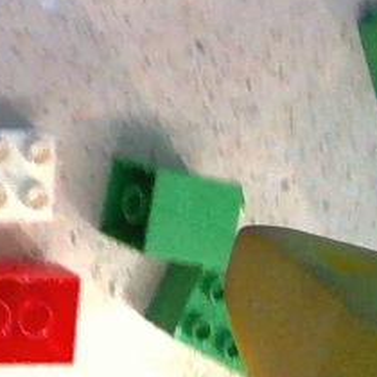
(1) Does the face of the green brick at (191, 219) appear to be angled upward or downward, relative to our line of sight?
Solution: Down.
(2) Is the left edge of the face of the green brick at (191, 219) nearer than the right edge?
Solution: Yes.
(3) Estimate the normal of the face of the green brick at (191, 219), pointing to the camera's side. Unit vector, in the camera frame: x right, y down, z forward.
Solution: [0.59, 0.15, -0.79]
